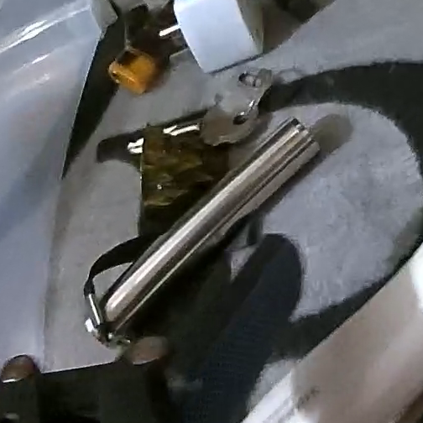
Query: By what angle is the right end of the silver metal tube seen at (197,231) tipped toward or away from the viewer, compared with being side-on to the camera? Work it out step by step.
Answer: Ends: right (310,132); left (92,333)
Axis, left to right (right, down, forward): [0.76, -0.65, 0.04]
Result: 0°
